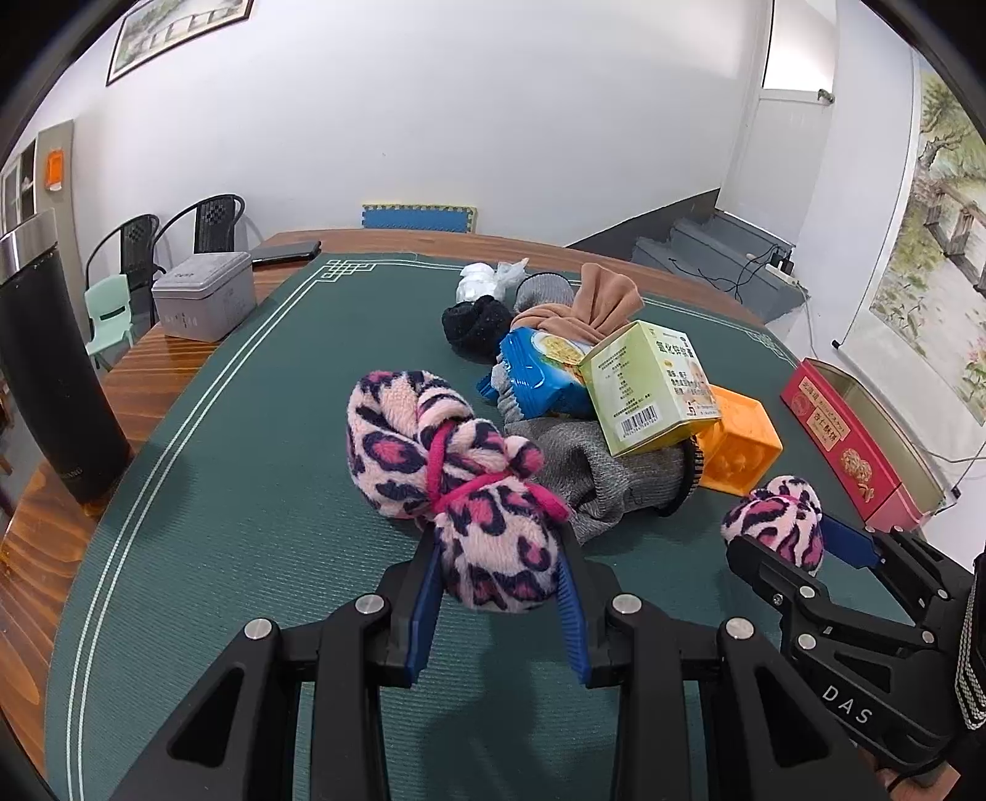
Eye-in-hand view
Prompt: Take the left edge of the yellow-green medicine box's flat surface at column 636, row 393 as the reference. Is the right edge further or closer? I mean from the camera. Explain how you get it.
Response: Normal (right, down, forward): [-0.84, 0.02, -0.54]
Result: closer

